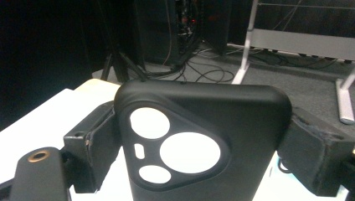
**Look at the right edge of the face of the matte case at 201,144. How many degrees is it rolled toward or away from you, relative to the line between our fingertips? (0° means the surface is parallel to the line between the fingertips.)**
4 degrees toward

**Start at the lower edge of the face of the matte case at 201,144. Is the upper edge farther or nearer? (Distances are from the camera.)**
nearer

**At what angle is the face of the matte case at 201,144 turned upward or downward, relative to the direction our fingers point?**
7 degrees down

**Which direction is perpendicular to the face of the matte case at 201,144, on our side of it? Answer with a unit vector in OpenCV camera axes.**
x=-0.07, y=0.42, z=-0.91

